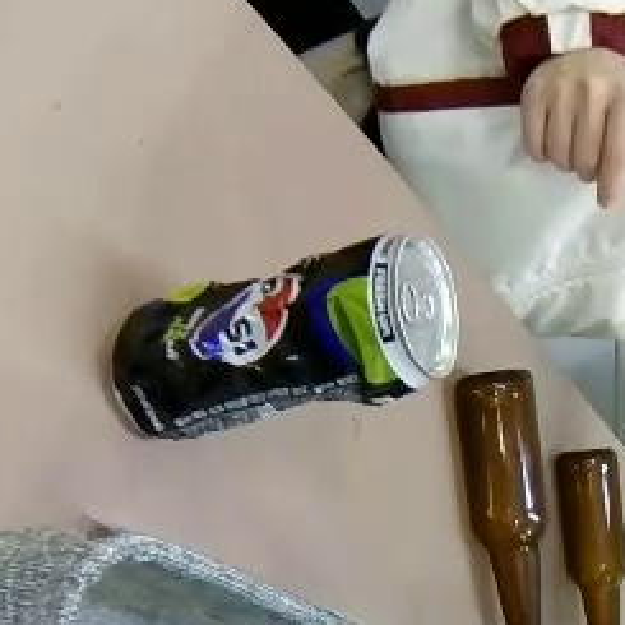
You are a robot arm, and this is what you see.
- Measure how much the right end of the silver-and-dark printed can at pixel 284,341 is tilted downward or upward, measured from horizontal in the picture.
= 15 degrees upward
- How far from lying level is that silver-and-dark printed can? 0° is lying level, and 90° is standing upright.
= 84 degrees
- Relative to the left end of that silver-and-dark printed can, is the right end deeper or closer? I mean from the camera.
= closer
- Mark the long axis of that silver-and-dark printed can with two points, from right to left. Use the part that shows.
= 457,299 and 113,390
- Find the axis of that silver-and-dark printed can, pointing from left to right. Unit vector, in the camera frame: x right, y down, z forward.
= [0.86, -0.22, -0.46]
